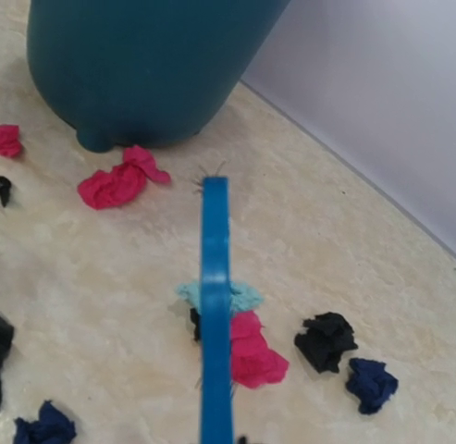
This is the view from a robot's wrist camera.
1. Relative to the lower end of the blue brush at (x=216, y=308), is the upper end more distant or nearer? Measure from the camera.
More distant.
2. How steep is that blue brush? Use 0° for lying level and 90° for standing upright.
17 degrees.
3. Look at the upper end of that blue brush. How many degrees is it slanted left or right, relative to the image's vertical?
0 degrees.
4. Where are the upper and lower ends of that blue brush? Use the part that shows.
(x=215, y=177) and (x=217, y=443)
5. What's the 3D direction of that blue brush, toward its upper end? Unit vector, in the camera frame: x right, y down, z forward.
x=-0.02, y=-0.93, z=0.37
